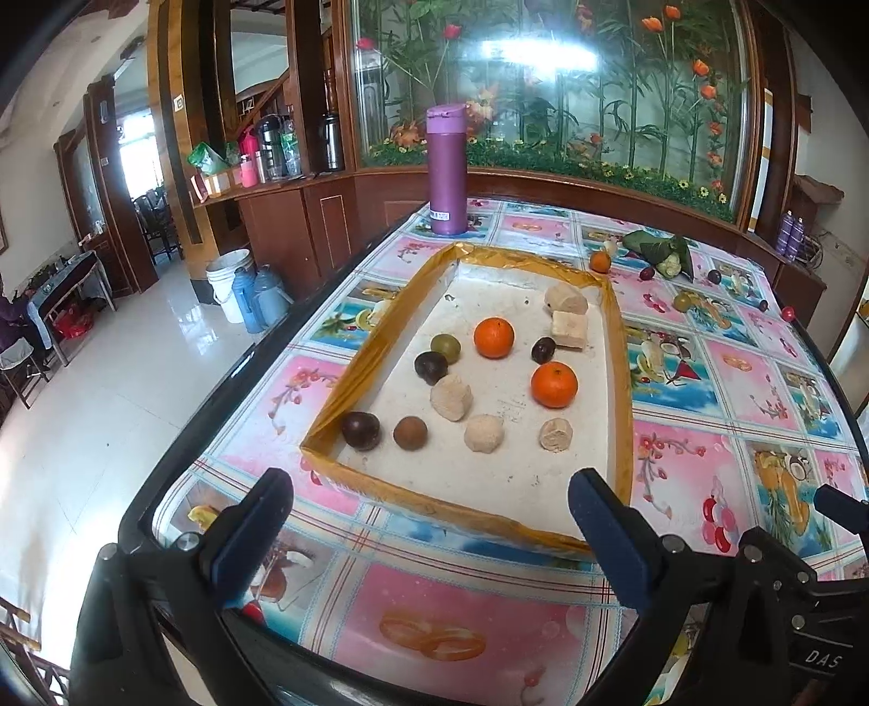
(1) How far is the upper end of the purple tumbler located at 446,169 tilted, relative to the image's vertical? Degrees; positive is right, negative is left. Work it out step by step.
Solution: Ends: upper 445,104; lower 448,235
Result: -1
